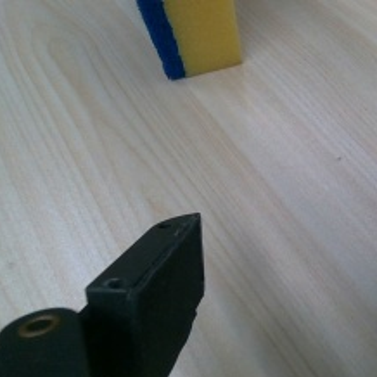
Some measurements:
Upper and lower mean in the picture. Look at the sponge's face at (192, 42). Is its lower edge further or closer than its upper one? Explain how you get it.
Normal (right, down, forward): (0.18, 0.84, -0.51)
Result: further
